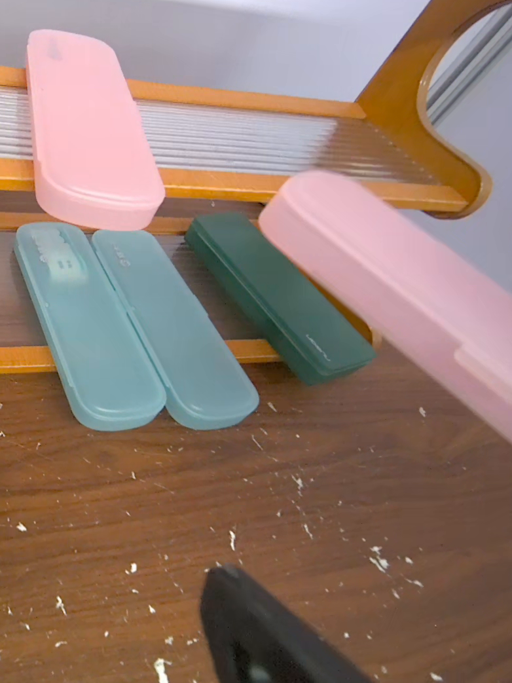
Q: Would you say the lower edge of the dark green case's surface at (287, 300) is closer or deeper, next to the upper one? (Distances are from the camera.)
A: Closer
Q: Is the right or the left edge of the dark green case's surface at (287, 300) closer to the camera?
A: Left
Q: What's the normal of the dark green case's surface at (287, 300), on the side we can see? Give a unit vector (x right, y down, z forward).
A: [0.52, -0.60, -0.61]
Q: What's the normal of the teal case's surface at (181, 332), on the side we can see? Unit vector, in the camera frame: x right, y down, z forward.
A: [0.54, -0.61, -0.59]
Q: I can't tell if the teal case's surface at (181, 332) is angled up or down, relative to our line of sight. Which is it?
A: Up
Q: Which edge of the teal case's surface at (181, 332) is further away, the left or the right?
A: Right
